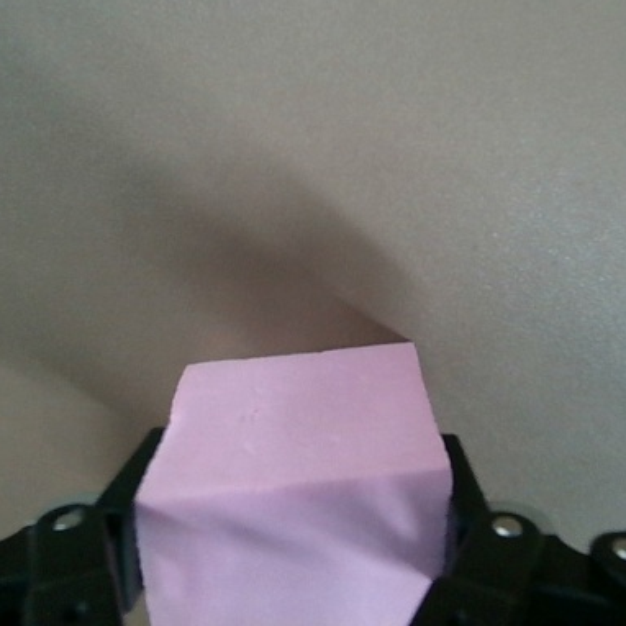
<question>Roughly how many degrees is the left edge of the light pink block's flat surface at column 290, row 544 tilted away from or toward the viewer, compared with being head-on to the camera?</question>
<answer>Toward the viewer by 1°</answer>
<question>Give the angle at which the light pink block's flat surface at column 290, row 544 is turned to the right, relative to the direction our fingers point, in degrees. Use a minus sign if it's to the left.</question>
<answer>5</answer>
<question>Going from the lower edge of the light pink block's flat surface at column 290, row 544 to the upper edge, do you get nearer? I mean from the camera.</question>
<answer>Yes</answer>
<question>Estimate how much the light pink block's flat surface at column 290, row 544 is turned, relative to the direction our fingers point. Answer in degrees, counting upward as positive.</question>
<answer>-7</answer>
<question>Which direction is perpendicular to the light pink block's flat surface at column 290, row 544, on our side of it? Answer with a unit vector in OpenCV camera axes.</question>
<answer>(0.03, 0.31, -0.95)</answer>
